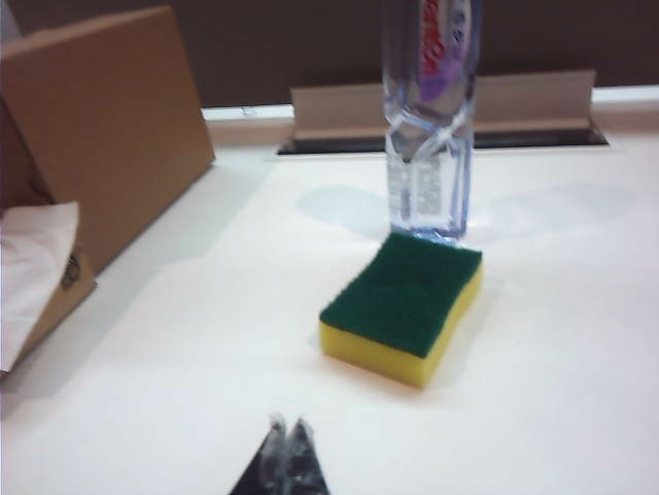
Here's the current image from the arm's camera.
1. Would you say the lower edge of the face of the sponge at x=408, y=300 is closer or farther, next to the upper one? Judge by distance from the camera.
closer
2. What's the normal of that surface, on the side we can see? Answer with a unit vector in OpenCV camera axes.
(-0.10, -0.81, -0.57)
